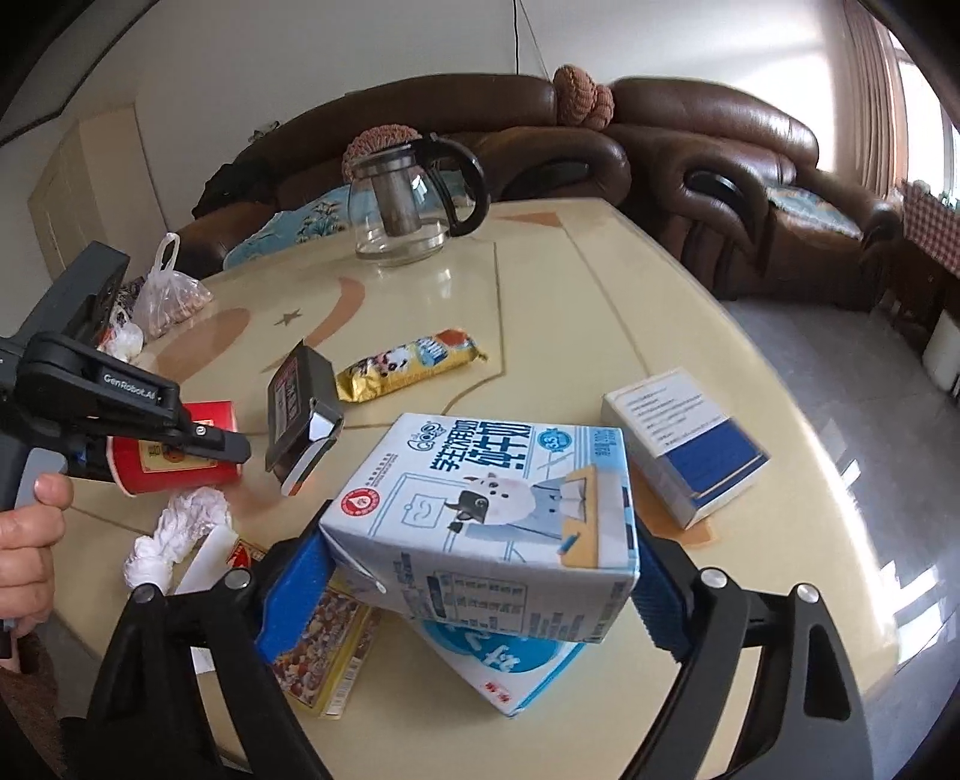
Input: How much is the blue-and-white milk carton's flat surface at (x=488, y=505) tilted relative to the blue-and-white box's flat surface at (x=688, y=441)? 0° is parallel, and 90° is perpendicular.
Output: 15°
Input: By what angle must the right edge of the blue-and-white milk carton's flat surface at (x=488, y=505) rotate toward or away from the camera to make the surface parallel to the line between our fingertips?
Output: Turn it away from the camera by 3°
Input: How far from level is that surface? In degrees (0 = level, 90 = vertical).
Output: 14°
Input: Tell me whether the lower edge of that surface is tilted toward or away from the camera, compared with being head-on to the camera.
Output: Toward
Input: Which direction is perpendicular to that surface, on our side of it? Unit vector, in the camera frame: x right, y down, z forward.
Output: [-0.04, -0.88, -0.47]
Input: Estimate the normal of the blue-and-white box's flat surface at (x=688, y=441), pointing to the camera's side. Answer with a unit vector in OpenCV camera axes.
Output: [-0.14, -0.74, -0.66]
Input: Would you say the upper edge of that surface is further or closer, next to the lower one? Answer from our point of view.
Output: Further
